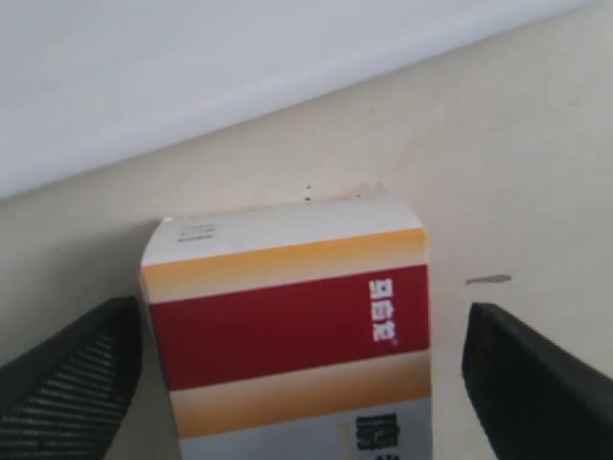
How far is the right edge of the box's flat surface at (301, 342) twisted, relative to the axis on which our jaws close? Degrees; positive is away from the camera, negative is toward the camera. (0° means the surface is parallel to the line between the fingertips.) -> 7
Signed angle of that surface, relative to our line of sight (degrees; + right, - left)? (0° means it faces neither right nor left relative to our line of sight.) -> 7
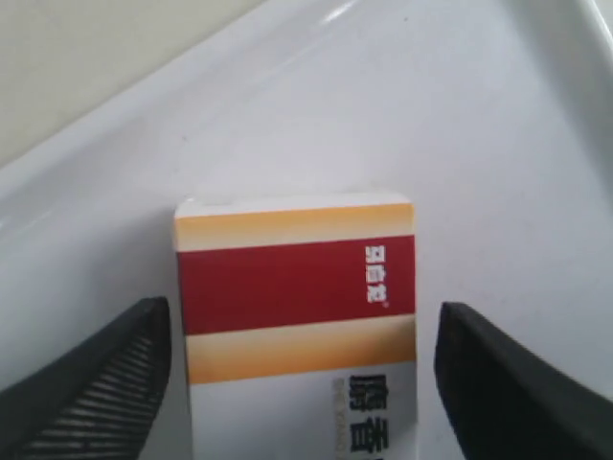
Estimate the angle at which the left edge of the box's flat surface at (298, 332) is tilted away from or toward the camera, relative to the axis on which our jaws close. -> toward the camera by 8 deg
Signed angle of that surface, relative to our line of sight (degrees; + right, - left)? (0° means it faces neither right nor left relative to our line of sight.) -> 8
